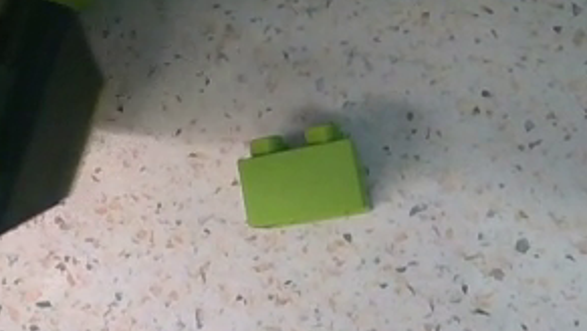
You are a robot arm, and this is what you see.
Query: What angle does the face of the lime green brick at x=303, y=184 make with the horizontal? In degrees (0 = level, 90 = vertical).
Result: 0 deg
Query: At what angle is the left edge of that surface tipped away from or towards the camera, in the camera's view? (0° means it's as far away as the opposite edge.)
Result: 7 deg away
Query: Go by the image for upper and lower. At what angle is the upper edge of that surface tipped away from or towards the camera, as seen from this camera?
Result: 4 deg away
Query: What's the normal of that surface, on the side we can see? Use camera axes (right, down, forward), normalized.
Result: [-0.13, -0.09, -0.99]
